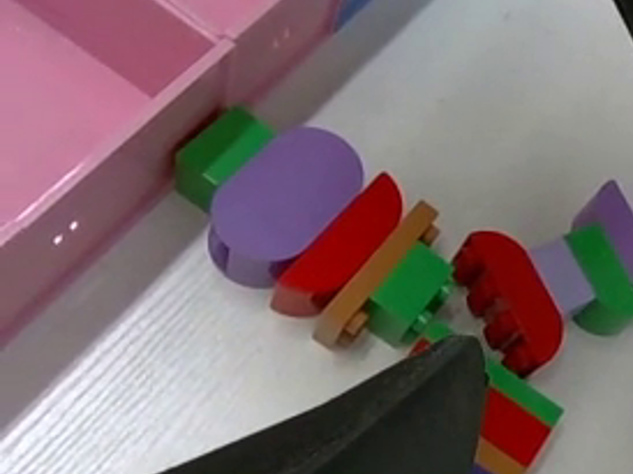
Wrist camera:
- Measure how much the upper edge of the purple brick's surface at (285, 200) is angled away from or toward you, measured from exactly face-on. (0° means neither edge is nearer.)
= 24° away
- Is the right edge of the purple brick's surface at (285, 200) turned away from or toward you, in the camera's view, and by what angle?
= 5° away
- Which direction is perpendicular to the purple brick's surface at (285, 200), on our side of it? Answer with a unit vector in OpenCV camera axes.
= (0.11, -0.37, -0.92)
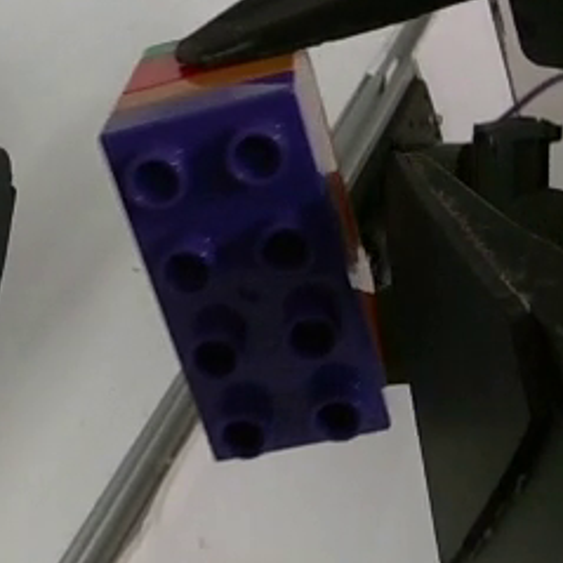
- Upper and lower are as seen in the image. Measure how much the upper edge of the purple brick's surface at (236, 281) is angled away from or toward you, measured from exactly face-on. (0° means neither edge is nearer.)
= 28° toward
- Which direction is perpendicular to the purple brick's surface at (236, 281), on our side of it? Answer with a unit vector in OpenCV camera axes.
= (0.04, 0.47, -0.88)
